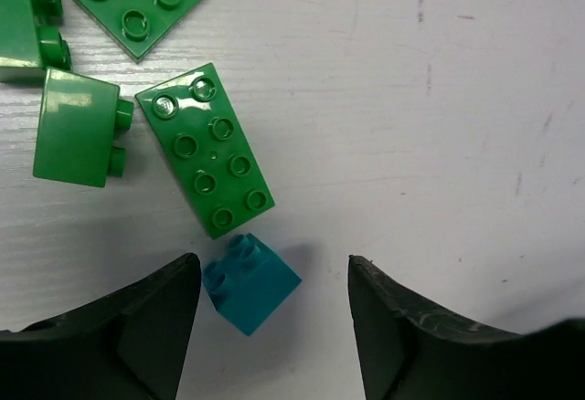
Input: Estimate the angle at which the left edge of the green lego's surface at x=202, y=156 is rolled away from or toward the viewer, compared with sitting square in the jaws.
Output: toward the viewer by 24°
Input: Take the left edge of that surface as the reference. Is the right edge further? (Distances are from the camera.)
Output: yes
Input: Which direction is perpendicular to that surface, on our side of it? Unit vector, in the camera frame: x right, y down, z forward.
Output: x=0.42, y=0.18, z=-0.89
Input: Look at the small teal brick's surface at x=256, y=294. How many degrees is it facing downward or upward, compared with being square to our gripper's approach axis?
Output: upward by 37°
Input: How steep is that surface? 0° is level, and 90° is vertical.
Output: 1°
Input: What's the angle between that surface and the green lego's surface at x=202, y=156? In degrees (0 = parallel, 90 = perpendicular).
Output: 1°
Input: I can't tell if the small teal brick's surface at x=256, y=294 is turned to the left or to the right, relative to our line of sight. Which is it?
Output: to the right
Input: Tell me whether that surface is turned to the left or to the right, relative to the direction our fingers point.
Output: to the right
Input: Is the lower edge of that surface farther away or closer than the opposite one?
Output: farther away
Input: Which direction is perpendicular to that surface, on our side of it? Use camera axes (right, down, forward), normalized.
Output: x=0.40, y=0.17, z=-0.90
